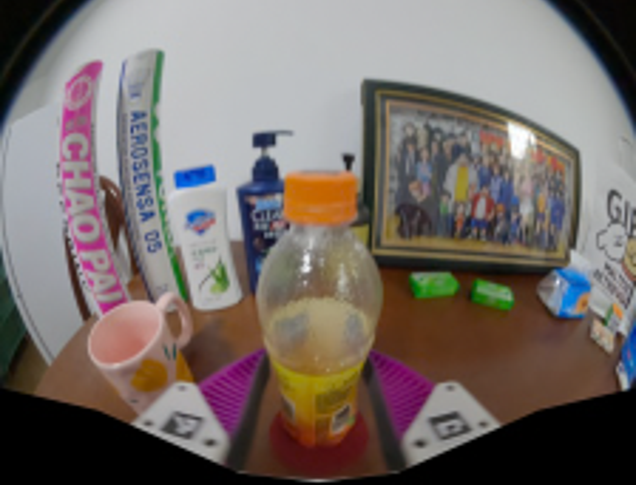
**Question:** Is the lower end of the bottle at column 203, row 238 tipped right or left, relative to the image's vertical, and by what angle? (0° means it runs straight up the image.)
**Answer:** Right by 10 deg

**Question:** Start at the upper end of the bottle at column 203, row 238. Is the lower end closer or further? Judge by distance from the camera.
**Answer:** Further

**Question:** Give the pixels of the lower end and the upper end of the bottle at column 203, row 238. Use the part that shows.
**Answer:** column 219, row 308 and column 194, row 168

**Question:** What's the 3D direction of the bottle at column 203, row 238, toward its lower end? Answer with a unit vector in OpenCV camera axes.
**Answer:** x=0.00, y=0.93, z=0.38

